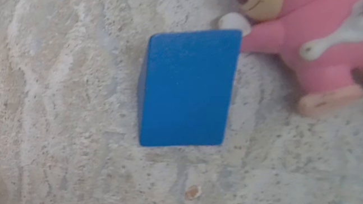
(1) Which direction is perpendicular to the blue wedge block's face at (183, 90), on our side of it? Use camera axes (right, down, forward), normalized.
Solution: x=0.24, y=0.25, z=-0.94
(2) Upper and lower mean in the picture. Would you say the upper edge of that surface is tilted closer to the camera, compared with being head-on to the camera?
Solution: Yes
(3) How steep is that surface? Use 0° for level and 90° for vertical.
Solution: 45 degrees
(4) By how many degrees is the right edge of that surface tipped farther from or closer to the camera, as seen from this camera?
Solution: 15 degrees farther
